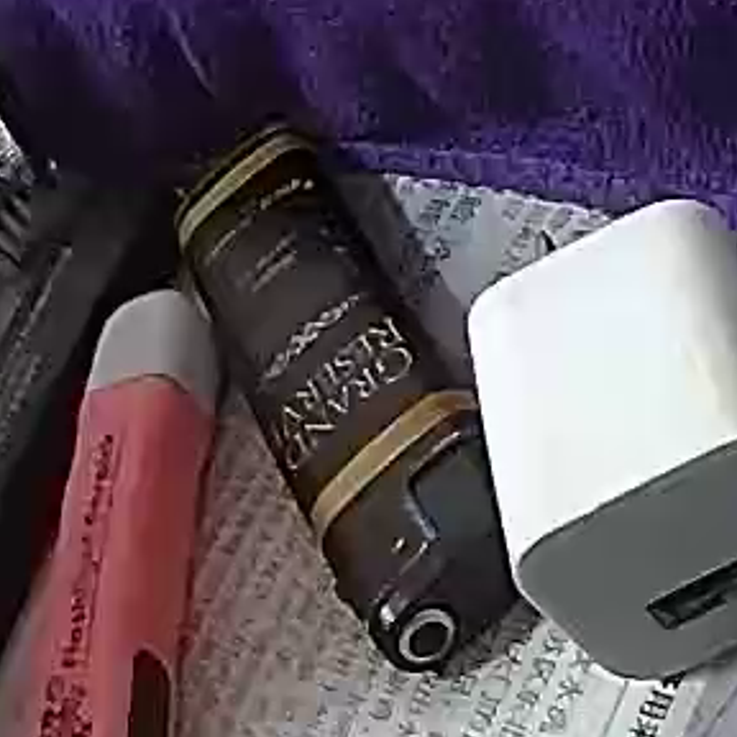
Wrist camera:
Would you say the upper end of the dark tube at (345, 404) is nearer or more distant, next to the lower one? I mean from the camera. more distant
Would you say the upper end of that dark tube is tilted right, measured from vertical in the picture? no
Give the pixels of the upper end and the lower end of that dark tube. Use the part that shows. (231, 148) and (480, 649)
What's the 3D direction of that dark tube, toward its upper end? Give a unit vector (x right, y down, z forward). x=-0.33, y=-0.57, z=0.75
